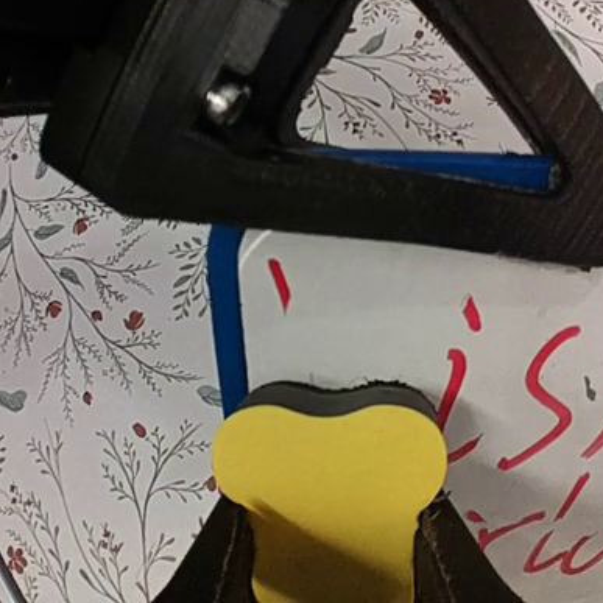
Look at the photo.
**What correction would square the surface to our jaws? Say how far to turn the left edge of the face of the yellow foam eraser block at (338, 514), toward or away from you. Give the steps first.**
Normal (right, down, forward): [-0.09, 0.24, -0.97]
Line between the fingertips: [1.00, -0.02, -0.06]
Result: turn it 2° toward me

